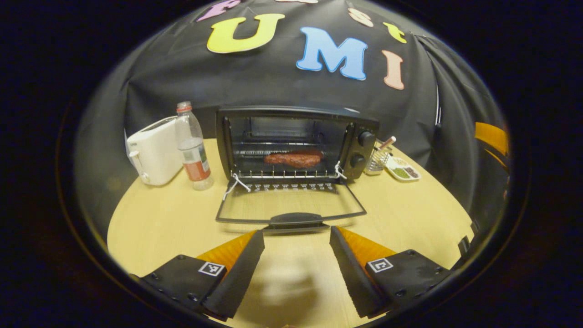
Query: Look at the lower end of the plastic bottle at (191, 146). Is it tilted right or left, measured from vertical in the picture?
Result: right
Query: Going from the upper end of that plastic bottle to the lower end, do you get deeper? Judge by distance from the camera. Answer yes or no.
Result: yes
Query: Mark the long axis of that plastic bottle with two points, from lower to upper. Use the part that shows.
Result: (205, 189) and (184, 101)
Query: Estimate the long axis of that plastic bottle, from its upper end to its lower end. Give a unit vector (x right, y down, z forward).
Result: (-0.04, 0.88, 0.48)
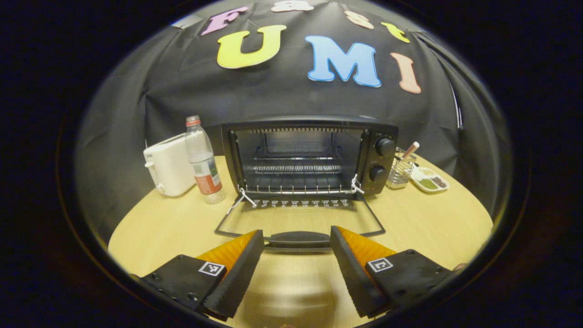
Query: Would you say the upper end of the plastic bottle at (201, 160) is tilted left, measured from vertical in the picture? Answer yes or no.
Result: yes
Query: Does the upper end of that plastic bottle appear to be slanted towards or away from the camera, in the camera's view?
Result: towards
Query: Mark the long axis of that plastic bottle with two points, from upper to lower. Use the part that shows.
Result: (192, 115) and (218, 202)
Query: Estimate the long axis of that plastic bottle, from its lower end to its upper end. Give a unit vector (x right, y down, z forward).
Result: (-0.06, -0.92, -0.38)
